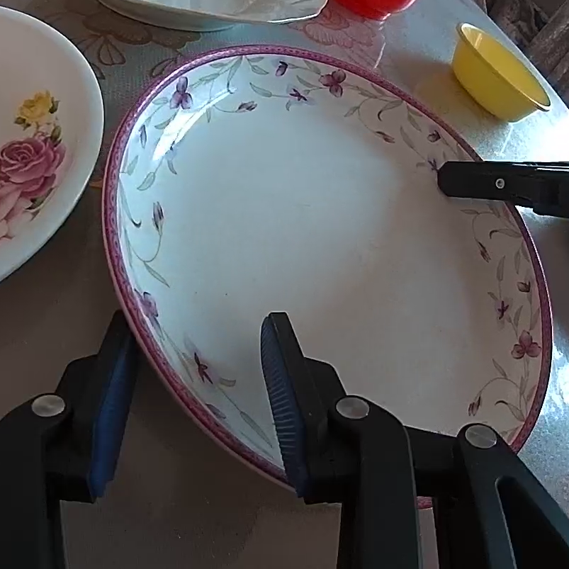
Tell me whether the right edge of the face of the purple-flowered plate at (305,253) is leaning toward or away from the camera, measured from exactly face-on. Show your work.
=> Normal (right, down, forward): x=0.44, y=-0.42, z=-0.79
Result: away from the camera
